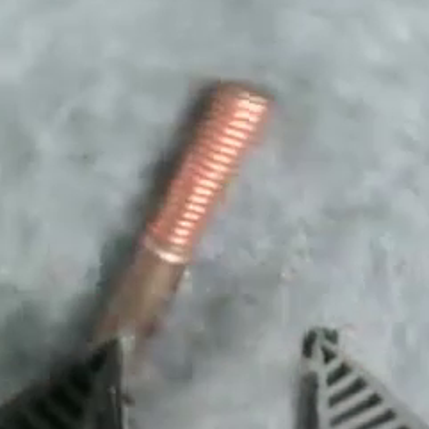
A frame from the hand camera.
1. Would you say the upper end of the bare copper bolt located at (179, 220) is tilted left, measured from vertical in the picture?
No.
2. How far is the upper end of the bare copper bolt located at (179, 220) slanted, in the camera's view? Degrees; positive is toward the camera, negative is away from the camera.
19
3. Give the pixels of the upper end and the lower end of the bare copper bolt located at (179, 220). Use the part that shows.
(246, 85) and (113, 354)
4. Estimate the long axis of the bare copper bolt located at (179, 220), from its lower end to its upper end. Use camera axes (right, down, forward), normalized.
(0.43, -0.86, -0.28)
